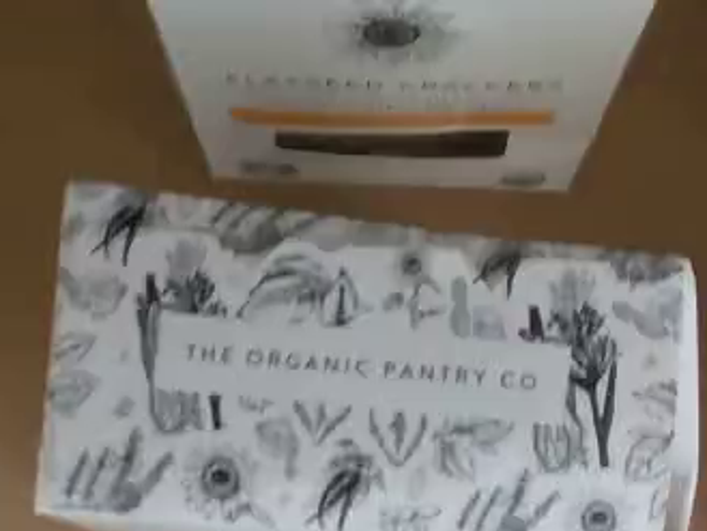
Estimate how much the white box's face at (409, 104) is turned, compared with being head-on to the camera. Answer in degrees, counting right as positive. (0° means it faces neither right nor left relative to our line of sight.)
-1
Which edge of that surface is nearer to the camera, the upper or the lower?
The upper edge
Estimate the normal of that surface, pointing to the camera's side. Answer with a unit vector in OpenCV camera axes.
(-0.01, 0.96, -0.26)
